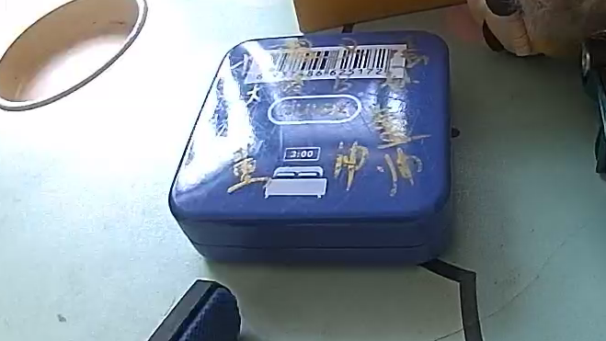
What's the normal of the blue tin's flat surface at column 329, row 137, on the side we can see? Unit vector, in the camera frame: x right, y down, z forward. x=-0.20, y=-0.63, z=-0.75
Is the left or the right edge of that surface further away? Left.
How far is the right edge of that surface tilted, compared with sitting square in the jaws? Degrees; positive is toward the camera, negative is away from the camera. -1
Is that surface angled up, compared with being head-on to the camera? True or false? True.
